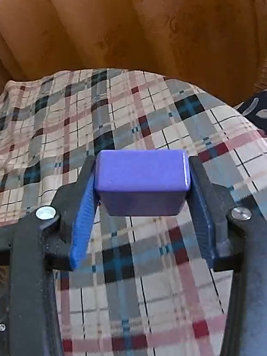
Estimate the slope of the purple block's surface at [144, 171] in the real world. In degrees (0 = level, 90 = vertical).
21 degrees
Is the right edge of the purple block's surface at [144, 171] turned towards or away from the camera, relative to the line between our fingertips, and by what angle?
2 degrees towards
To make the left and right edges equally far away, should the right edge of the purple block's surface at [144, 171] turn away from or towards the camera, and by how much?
turn it 2 degrees away from the camera
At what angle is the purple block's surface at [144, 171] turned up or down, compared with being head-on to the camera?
25 degrees up
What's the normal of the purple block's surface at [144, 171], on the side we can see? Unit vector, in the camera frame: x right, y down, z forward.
x=-0.06, y=-0.41, z=-0.91
